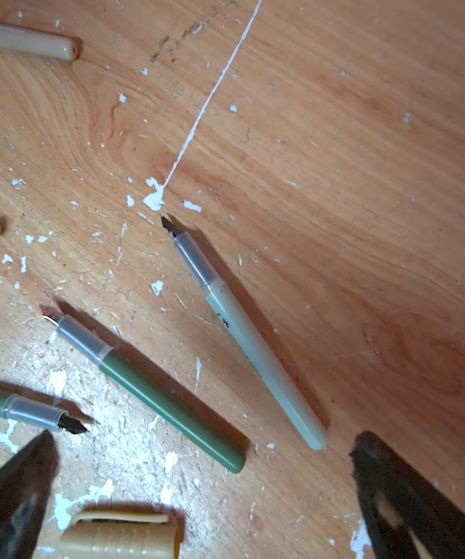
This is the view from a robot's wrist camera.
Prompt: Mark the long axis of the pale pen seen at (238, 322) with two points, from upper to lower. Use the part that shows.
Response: (164, 216) and (324, 447)

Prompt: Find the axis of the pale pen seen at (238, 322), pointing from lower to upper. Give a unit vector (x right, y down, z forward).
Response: (-0.60, -0.80, 0.09)

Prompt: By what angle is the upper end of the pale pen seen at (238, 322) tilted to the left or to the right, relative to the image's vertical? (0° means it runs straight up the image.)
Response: to the left by 35°

